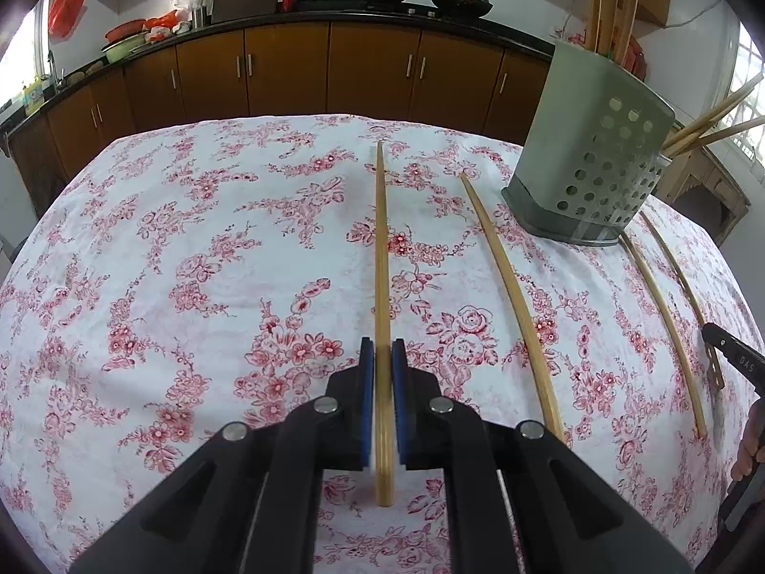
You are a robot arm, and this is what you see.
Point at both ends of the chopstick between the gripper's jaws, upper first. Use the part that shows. (379, 141) and (385, 507)
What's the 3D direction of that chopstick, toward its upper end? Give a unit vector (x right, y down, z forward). x=-0.01, y=-0.78, z=0.63
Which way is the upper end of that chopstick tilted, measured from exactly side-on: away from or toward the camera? away
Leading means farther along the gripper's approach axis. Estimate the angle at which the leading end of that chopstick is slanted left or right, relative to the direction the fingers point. left by 1°
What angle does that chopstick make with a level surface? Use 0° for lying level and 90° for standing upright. 2°
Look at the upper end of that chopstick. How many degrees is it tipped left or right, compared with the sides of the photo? left by 1°
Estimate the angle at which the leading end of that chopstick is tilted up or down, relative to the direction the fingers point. up by 34°
